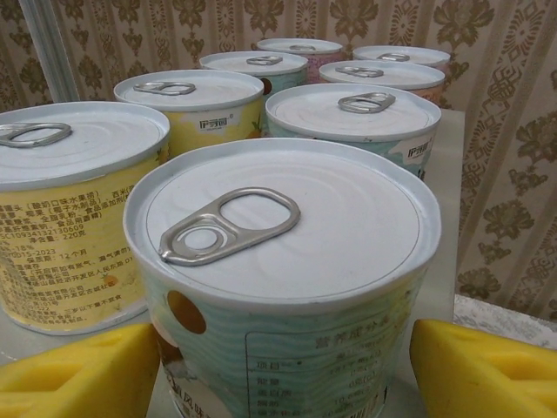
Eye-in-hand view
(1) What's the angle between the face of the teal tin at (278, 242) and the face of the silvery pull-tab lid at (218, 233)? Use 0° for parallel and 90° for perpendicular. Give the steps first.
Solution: Normal (right, down, forward): x=0.00, y=-0.84, z=-0.54
Other normal: x=0.01, y=-0.85, z=-0.52
Result: 1 degree
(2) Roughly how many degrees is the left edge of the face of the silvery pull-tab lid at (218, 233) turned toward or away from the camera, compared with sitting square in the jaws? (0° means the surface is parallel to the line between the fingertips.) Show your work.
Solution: Normal (right, down, forward): x=0.01, y=-0.85, z=-0.52
Line between the fingertips: x=1.00, y=-0.02, z=-0.01
Result: 2 degrees toward the camera
